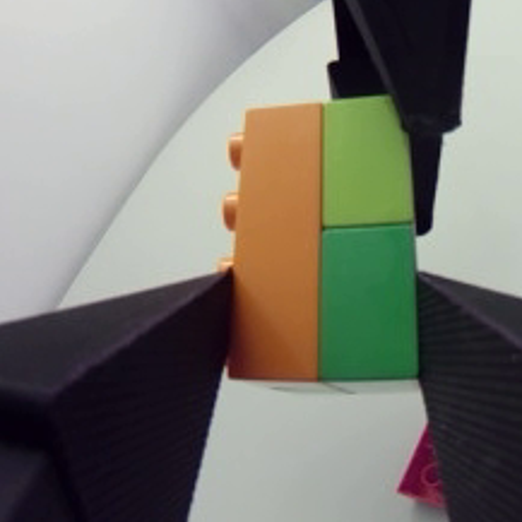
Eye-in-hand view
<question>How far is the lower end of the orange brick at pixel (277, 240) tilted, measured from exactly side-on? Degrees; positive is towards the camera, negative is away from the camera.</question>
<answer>16</answer>
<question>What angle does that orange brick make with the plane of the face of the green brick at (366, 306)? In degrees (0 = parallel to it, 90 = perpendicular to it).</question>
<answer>5°.</answer>
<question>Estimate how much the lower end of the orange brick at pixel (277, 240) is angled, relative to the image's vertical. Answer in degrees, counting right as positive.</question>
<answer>-2</answer>
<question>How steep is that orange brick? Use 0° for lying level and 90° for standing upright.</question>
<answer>25°.</answer>
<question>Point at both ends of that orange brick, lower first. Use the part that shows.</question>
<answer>(273, 378) and (282, 102)</answer>
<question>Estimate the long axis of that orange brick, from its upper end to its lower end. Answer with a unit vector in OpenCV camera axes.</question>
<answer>x=-0.04, y=0.97, z=-0.23</answer>
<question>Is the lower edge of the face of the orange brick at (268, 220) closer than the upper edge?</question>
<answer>Yep.</answer>
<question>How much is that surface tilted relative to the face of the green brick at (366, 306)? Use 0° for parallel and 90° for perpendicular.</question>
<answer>7°.</answer>
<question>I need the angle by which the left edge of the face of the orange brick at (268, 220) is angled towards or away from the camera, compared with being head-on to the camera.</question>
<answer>13° away.</answer>
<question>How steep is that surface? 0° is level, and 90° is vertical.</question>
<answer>37°.</answer>
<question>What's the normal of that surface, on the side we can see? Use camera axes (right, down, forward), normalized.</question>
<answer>x=-0.23, y=-0.22, z=-0.95</answer>
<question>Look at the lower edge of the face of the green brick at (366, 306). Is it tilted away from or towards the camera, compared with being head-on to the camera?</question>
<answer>Towards.</answer>
